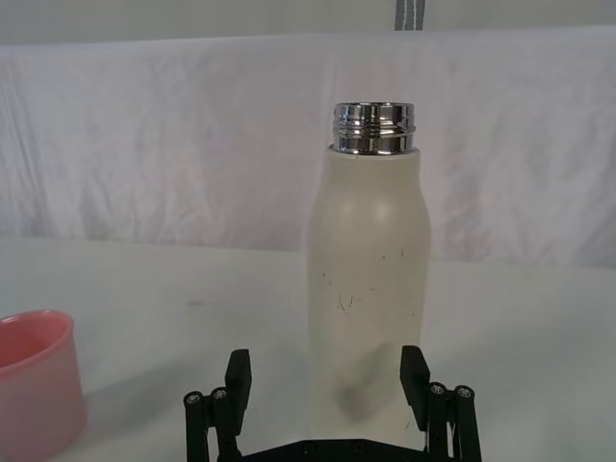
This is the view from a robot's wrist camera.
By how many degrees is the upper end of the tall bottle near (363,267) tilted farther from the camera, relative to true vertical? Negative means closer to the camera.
5
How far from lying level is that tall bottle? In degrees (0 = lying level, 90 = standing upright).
85 degrees
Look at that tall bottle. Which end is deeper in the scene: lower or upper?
The lower end
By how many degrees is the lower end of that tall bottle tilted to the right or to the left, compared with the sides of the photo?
3 degrees to the left
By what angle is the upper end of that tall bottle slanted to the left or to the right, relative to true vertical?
1 degree to the right
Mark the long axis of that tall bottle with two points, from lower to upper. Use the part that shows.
(354,441) and (371,103)
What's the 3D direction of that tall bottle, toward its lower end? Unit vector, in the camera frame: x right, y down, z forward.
(-0.01, 0.96, 0.27)
